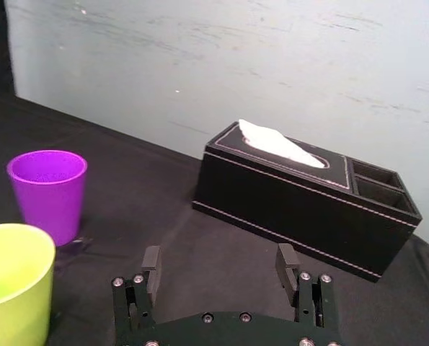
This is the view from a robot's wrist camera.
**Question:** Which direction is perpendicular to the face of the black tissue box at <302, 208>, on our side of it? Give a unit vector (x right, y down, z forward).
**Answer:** x=-0.35, y=0.38, z=-0.86

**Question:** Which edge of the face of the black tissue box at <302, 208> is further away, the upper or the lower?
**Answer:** the lower edge

